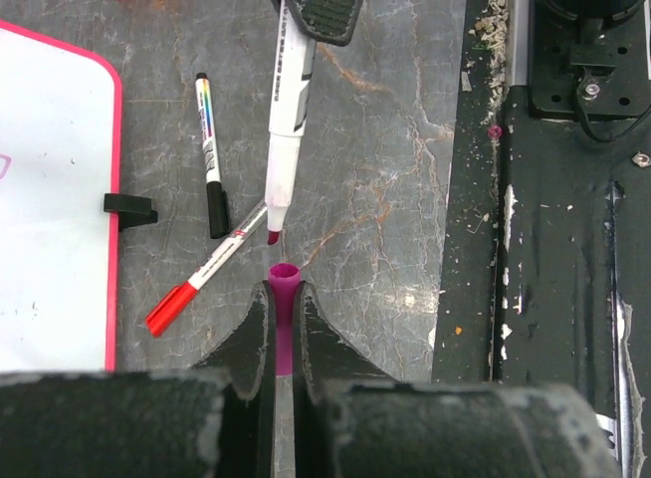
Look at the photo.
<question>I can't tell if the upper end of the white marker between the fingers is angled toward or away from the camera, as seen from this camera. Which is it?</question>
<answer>toward the camera</answer>
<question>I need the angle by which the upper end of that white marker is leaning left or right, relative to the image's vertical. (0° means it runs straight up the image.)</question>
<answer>right by 6 degrees</answer>
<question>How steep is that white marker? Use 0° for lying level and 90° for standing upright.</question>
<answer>42 degrees</answer>
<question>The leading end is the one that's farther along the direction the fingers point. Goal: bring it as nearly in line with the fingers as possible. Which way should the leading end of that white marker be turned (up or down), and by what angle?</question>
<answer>turn it down by 66 degrees</answer>
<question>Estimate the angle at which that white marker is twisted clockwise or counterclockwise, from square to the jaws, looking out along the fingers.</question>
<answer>clockwise by 7 degrees</answer>
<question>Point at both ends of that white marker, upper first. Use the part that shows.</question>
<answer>(299, 3) and (273, 244)</answer>
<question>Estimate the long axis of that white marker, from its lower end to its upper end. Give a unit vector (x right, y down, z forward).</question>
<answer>(0.15, -0.89, -0.43)</answer>
